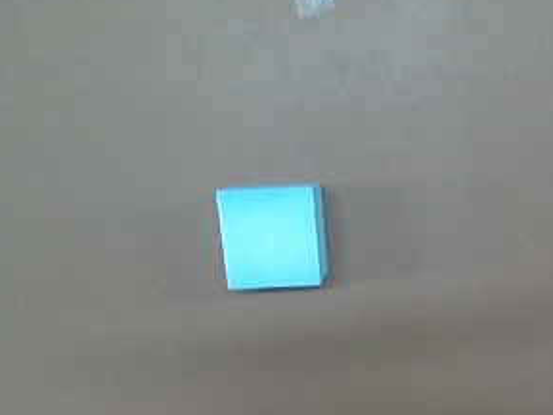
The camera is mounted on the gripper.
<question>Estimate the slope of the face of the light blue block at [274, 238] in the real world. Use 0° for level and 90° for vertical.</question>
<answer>6 degrees</answer>
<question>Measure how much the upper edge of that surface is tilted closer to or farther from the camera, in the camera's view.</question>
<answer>11 degrees closer</answer>
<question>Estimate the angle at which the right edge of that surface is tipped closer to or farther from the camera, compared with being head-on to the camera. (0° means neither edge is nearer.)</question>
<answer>4 degrees closer</answer>
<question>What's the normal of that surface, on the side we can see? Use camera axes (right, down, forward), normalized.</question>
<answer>[-0.07, 0.15, -0.99]</answer>
